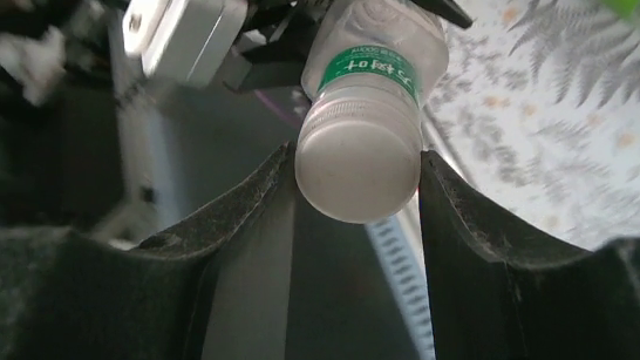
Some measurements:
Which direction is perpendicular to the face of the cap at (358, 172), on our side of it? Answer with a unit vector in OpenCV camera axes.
(-0.10, 0.55, -0.83)
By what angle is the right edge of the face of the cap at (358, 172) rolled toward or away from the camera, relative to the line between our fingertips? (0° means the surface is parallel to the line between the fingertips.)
toward the camera by 1°
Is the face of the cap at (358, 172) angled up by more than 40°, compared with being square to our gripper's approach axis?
nope
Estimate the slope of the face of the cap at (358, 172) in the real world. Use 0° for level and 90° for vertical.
53°
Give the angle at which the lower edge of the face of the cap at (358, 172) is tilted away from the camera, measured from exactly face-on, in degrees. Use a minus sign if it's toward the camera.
32
